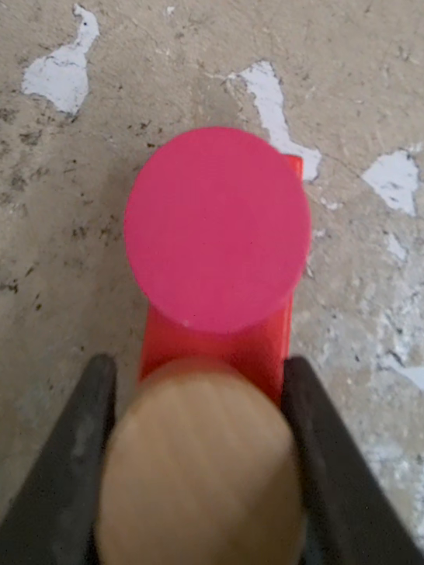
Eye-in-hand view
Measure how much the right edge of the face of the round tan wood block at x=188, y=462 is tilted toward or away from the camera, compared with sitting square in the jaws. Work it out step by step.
Normal (right, down, forward): x=0.04, y=-0.08, z=-1.00
Line between the fingertips: x=1.00, y=-0.01, z=0.04
Result: 0 degrees
